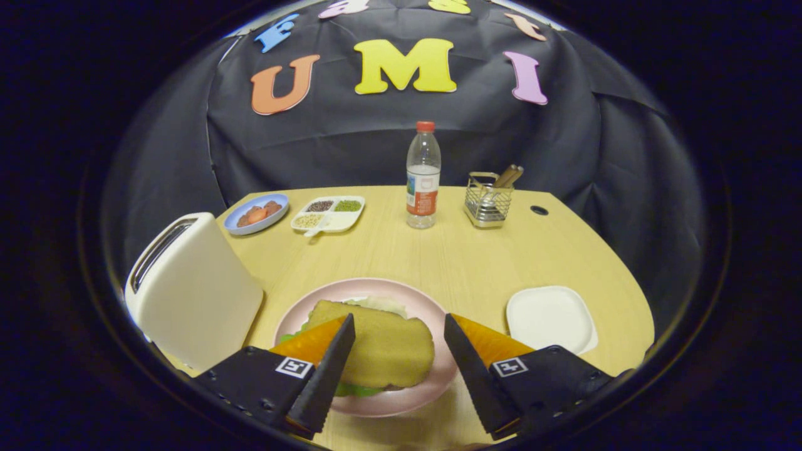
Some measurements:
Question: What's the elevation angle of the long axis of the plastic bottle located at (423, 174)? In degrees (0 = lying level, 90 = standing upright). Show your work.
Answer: Ends: upper (425, 121); lower (420, 228)
Axis, lower to upper (right, down, forward): [0.00, -0.88, -0.47]
Up: [-0.02, -0.84, -0.54]
Result: 85°

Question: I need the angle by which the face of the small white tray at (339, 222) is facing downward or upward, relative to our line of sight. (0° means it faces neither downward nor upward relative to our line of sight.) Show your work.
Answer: Normal (right, down, forward): [0.03, -0.83, -0.55]
Result: Up by 58°

